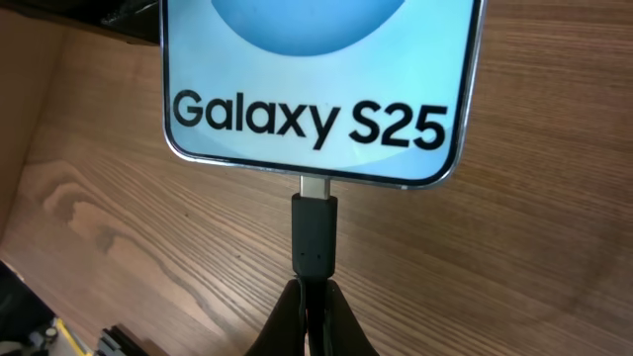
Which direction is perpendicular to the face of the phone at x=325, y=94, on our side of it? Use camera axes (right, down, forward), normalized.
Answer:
(-0.23, 0.17, -0.96)
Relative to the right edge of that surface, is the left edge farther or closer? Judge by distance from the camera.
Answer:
farther
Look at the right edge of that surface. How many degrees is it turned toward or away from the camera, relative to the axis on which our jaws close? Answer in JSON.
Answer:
{"direction": "toward", "degrees": 14}
